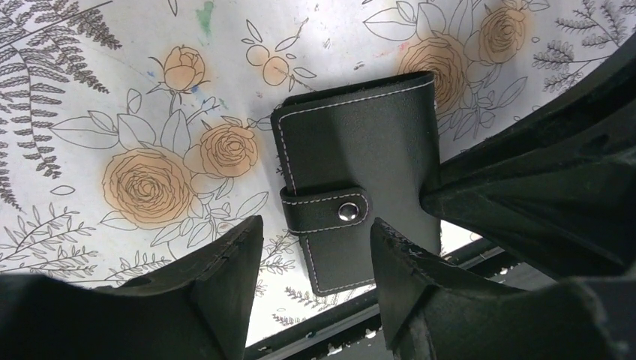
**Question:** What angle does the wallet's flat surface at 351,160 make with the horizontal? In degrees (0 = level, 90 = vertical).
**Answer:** 4 degrees

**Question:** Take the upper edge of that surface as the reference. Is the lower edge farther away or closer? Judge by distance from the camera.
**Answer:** Farther away

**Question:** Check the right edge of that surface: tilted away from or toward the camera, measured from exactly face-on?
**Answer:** Away

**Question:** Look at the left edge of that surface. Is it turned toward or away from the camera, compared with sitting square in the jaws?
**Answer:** Toward

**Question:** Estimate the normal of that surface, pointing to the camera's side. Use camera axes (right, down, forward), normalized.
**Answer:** x=0.14, y=0.38, z=-0.91

